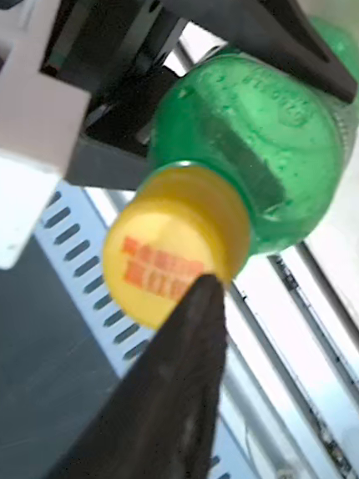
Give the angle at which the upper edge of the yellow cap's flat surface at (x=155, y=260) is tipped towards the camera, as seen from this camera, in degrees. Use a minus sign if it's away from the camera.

30

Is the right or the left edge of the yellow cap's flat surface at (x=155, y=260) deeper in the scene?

Left

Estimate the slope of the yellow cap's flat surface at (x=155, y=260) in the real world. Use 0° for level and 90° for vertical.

8 degrees

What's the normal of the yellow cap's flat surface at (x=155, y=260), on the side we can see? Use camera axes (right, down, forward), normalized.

(-0.26, 0.45, -0.85)

